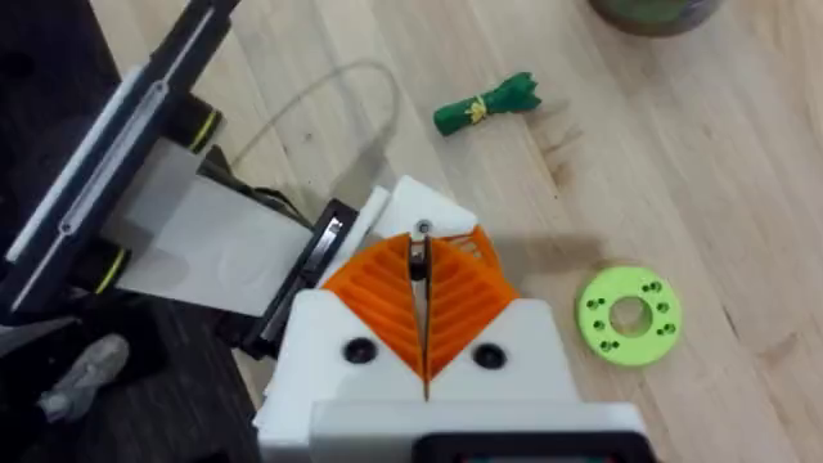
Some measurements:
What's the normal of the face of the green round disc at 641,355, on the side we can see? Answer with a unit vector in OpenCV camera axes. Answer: [-0.10, -0.03, -0.99]
